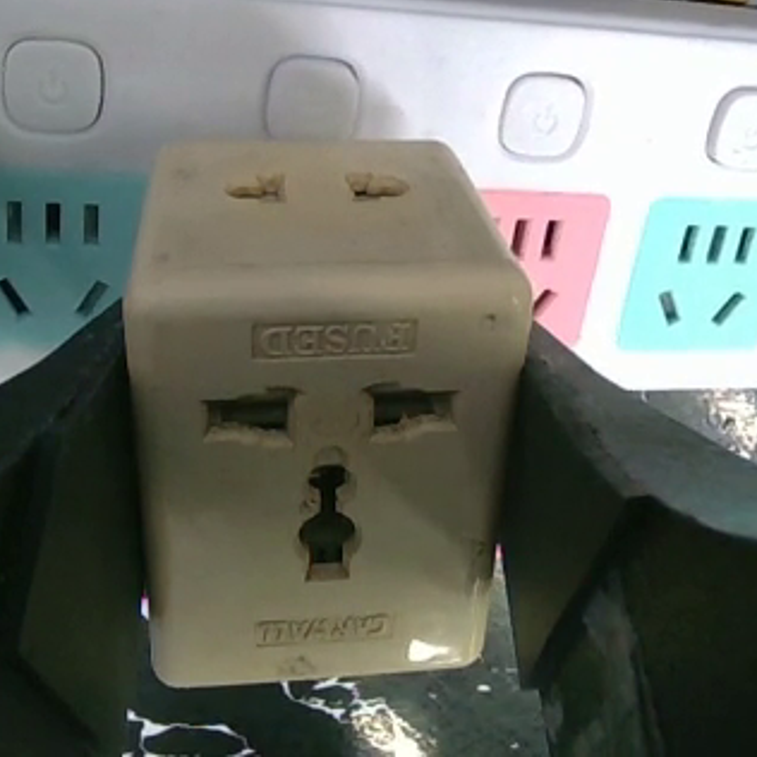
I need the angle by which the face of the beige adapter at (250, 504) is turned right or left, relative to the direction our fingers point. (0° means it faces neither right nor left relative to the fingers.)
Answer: 8 degrees right
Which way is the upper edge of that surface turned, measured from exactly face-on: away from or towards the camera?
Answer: towards
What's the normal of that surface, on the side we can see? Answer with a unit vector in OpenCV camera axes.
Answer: (0.15, 0.56, -0.82)
